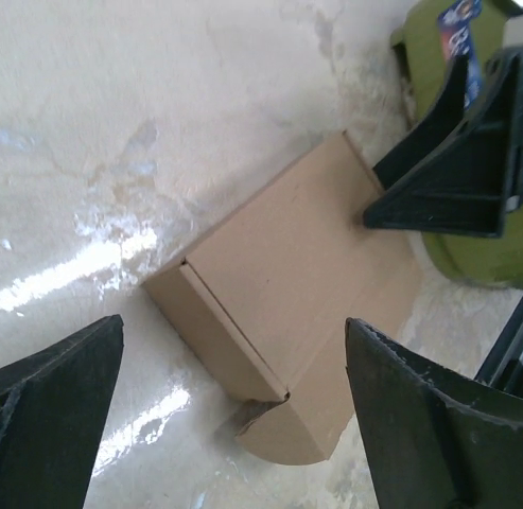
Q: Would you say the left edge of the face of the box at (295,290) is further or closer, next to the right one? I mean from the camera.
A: closer
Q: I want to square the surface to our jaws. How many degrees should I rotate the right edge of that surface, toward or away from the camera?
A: turn it 36° toward the camera
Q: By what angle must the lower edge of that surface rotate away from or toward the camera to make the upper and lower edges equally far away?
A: turn it 15° away from the camera
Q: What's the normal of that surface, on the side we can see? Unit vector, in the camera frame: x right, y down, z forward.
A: x=0.62, y=-0.25, z=-0.75
